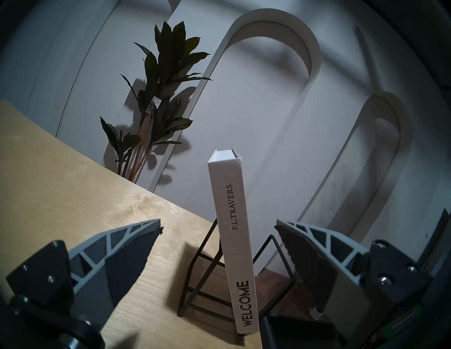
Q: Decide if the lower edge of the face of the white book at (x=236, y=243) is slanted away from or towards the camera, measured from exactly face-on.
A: Away.
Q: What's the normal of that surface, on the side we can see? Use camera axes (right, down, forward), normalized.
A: x=-0.01, y=0.21, z=-0.98
